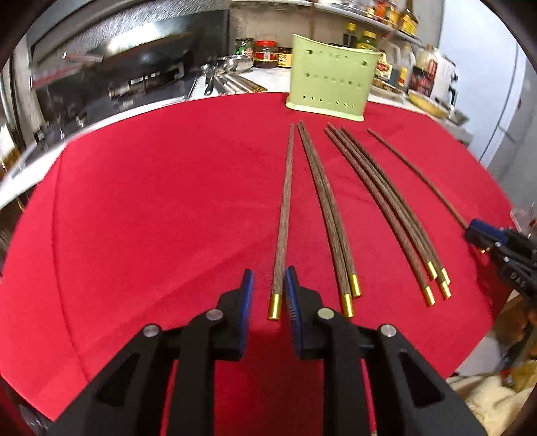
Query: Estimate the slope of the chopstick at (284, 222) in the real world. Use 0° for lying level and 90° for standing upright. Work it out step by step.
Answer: Ends: upper (292, 123); lower (273, 320)
Axis, lower to upper (right, down, forward): x=0.12, y=-0.77, z=0.62
Up: x=0.04, y=-0.63, z=-0.78
Result: 0 degrees
